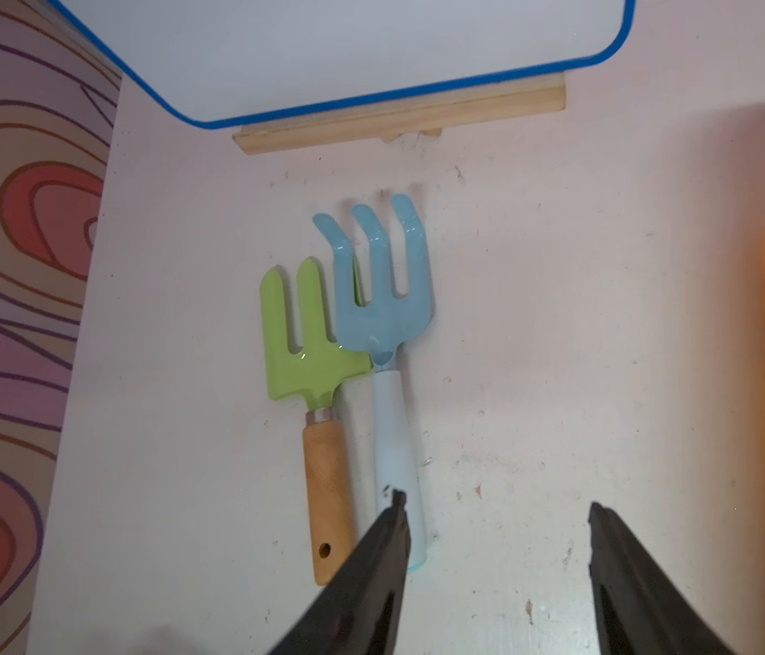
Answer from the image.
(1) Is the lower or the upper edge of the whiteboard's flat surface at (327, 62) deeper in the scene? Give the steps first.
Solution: Normal (right, down, forward): x=-0.10, y=0.94, z=-0.33
Result: The lower edge
